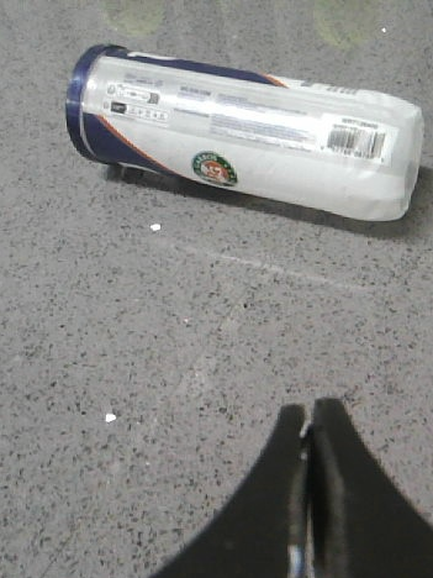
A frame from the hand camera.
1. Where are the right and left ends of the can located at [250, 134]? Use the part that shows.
[419, 167] and [66, 97]
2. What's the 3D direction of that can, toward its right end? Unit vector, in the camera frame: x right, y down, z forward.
[0.90, 0.24, -0.36]
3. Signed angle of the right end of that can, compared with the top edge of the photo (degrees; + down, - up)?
11
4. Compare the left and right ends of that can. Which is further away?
Left.
